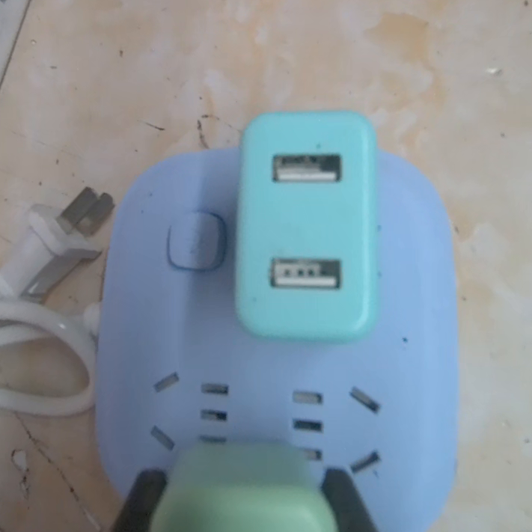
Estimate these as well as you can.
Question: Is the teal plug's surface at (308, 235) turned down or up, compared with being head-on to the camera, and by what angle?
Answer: up by 7°

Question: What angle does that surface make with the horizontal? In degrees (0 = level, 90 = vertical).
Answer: 2°

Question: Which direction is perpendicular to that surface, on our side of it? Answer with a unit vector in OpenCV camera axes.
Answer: x=-0.16, y=-0.07, z=-0.98

